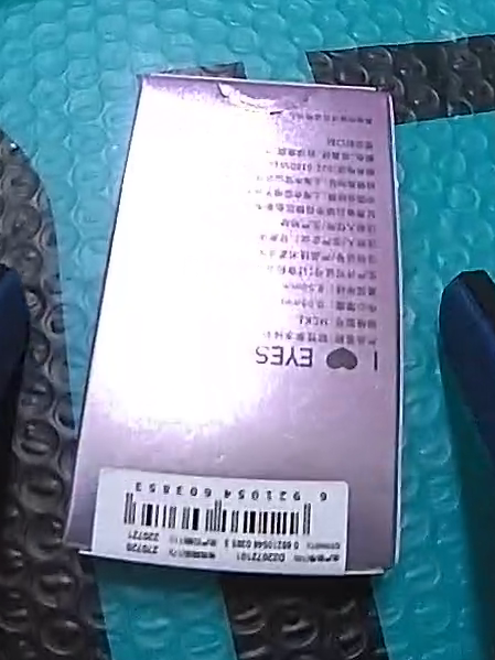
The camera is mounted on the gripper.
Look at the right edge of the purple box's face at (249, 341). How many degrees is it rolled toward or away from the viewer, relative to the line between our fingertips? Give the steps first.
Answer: Normal (right, down, forward): (0.04, -0.29, -0.96)
Line between the fingertips: (1.00, 0.00, 0.05)
Result: 0°
